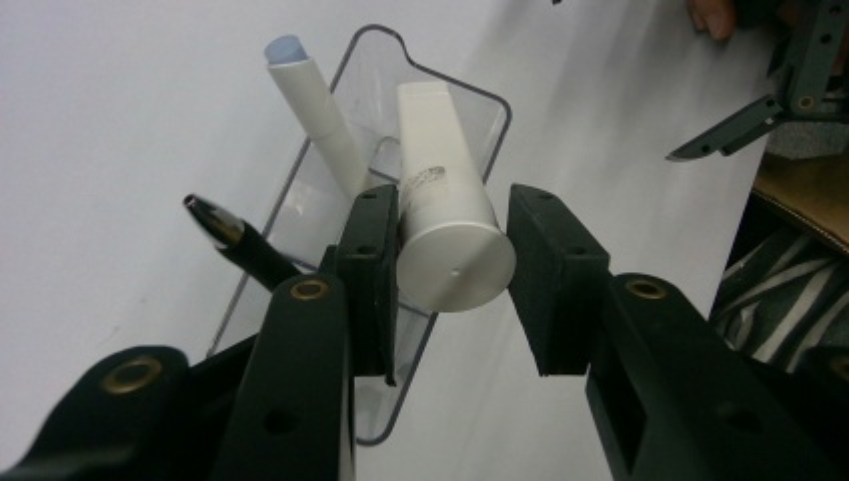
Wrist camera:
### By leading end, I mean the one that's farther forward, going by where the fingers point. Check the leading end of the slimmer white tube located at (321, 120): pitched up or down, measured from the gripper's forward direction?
down

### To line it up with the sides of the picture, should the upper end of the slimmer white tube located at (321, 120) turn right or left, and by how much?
turn it right by 30 degrees

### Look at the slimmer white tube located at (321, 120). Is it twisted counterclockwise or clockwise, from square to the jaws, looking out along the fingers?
counterclockwise

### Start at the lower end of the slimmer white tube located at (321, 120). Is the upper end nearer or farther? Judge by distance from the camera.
nearer

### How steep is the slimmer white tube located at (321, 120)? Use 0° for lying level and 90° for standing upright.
61 degrees

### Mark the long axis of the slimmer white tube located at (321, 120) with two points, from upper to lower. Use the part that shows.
(275, 40) and (363, 192)

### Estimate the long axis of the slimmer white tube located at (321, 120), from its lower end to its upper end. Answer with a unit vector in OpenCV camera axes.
x=-0.23, y=-0.51, z=-0.83

